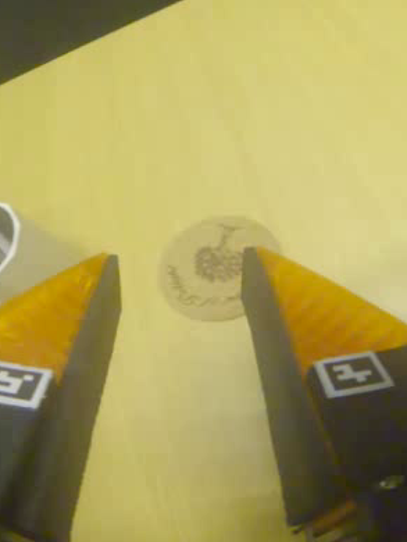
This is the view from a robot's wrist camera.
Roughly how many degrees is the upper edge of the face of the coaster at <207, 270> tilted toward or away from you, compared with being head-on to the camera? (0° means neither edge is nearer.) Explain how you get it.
Normal (right, down, forward): [-0.35, -0.35, -0.87]
Result: away by 22 degrees
